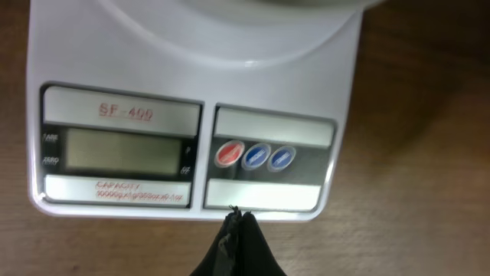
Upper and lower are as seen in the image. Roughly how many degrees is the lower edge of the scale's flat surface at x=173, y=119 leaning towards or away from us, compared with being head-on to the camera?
8° away
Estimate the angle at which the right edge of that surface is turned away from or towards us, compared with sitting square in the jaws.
13° away
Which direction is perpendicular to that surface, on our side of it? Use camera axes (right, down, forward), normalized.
[0.22, 0.21, -0.95]
